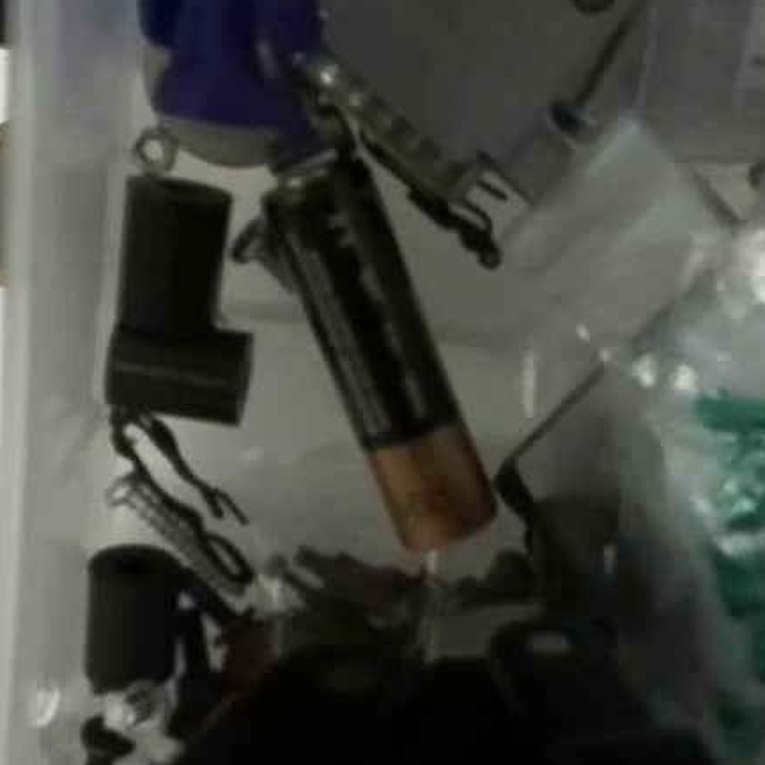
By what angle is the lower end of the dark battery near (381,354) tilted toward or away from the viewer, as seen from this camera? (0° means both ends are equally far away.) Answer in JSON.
{"direction": "away", "degrees": 9}
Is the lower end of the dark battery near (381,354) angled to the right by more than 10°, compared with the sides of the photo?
Yes
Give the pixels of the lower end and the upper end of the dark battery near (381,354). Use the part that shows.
(459,541) and (299,158)
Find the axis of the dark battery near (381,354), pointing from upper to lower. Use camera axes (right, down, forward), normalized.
[0.38, 0.91, 0.18]
